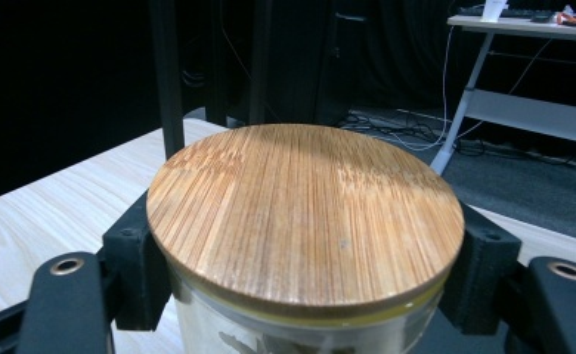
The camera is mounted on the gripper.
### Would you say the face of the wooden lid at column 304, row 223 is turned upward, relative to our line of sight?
yep

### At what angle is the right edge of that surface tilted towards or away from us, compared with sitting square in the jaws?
away from us by 1°

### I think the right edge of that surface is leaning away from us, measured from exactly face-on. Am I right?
yep

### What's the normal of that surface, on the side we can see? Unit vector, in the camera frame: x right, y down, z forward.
[0.07, -0.84, -0.54]

